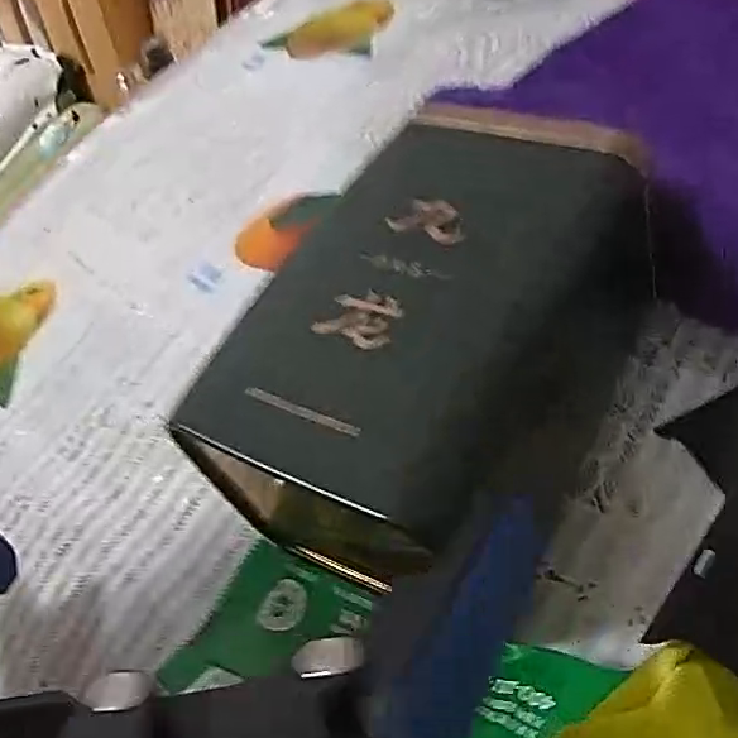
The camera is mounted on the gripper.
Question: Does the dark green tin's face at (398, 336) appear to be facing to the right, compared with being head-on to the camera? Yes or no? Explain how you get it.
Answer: Normal (right, down, forward): x=-0.34, y=-0.60, z=-0.73
Result: No

